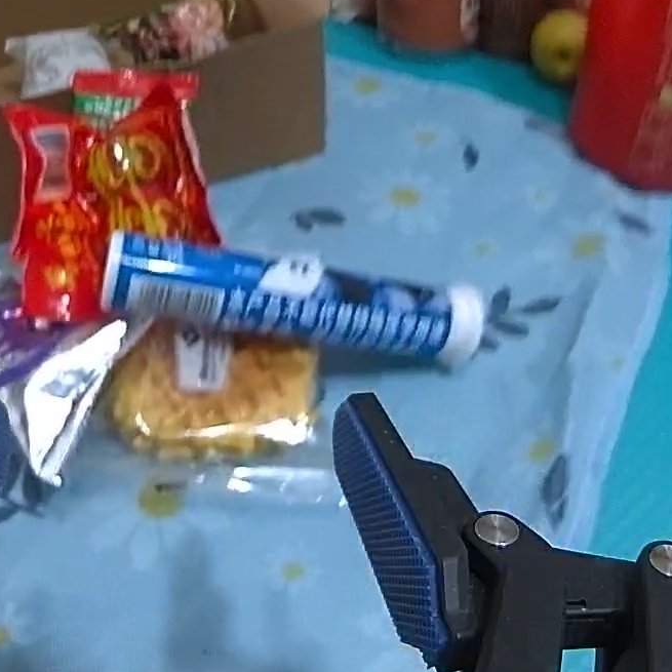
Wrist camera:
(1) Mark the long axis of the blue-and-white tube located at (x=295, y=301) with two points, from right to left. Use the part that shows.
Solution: (x=484, y=336) and (x=105, y=264)
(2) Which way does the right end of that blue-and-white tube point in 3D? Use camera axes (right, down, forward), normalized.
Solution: x=0.92, y=0.16, z=0.37
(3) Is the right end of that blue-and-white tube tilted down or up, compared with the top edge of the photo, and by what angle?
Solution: 11 degrees down.
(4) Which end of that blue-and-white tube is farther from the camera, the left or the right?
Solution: The right end.
